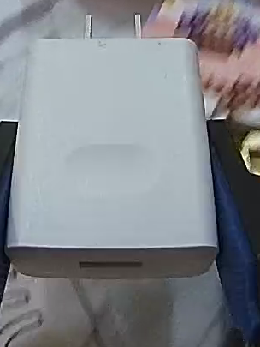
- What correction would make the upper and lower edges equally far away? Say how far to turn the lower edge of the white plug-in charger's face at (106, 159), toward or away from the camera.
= turn it 30 deg away from the camera
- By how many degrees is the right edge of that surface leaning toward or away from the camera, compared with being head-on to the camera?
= 0 deg
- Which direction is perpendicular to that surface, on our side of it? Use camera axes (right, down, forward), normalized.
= [0.03, -0.47, -0.88]
